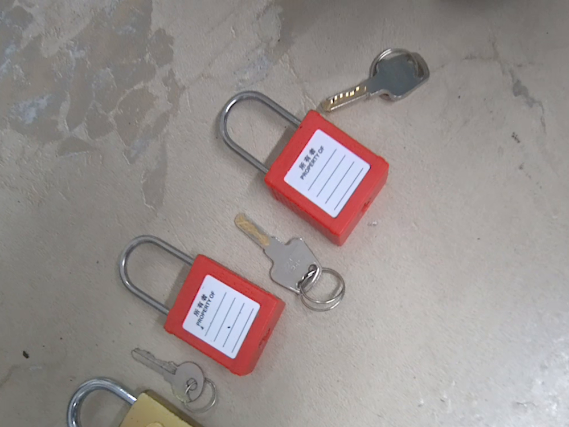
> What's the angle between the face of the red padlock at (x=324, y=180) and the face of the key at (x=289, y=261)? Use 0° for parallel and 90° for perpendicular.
3 deg
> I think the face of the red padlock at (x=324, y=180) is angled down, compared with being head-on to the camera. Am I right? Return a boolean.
false
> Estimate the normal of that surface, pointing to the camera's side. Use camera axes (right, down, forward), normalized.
[-0.19, -0.30, -0.93]
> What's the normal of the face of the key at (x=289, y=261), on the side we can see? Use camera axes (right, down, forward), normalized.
[-0.22, -0.28, -0.93]
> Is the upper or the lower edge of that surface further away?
upper
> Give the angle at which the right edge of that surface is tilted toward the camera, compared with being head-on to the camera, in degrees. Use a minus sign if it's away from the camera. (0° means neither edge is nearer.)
12
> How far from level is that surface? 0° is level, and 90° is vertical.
3 deg
